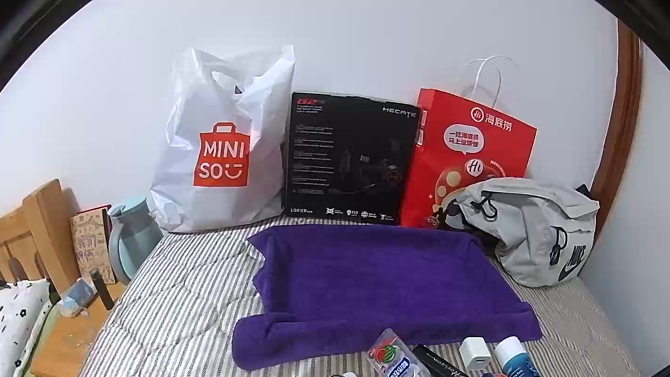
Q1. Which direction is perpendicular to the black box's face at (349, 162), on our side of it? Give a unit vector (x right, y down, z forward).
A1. (0.01, 0.32, -0.95)

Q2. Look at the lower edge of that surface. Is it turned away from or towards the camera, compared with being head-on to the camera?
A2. Away

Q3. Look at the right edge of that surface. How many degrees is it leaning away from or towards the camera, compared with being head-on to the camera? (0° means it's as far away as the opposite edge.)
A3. Away by 3 degrees

